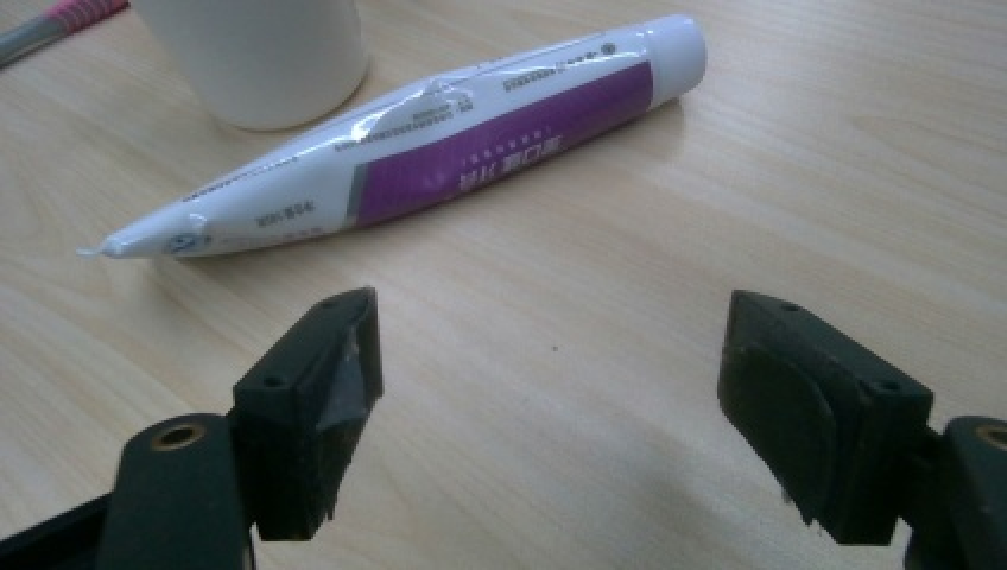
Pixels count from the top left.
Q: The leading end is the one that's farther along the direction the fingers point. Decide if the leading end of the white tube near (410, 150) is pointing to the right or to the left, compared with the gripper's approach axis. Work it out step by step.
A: Ends: right (704, 48); left (88, 264)
Axis, left to right (right, down, forward): x=0.91, y=-0.38, z=0.19
Fingers: x=-0.01, y=-0.31, z=0.95
Result: right
